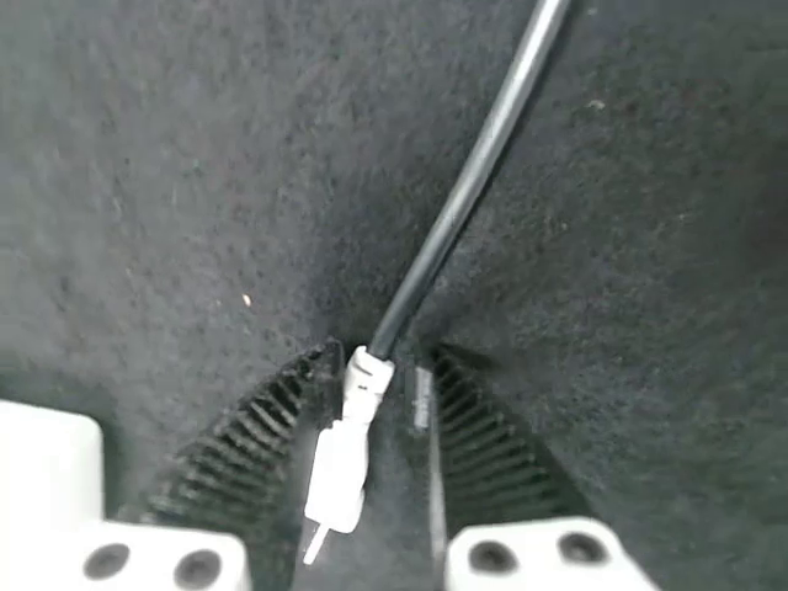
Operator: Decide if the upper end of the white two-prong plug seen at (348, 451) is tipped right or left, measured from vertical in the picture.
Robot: right
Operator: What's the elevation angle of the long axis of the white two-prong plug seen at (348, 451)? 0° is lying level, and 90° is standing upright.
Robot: 1 degree
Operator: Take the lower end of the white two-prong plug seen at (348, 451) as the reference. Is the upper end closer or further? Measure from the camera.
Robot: closer
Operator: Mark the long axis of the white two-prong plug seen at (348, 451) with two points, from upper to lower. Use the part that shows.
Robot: (369, 348) and (323, 567)
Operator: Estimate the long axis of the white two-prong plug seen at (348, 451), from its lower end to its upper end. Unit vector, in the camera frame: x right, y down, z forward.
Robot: x=0.19, y=-0.86, z=-0.47
